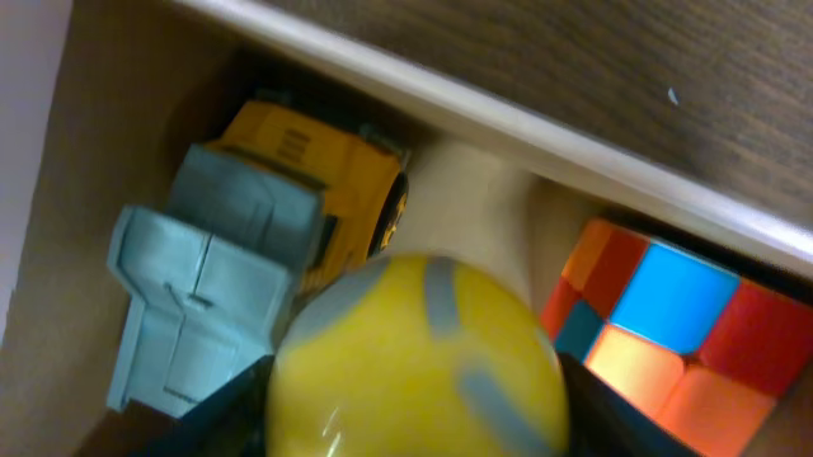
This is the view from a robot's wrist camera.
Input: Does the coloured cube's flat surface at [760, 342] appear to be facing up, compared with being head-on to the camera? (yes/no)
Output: No.
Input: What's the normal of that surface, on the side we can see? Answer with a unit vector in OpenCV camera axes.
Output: (-0.15, 0.12, -0.98)
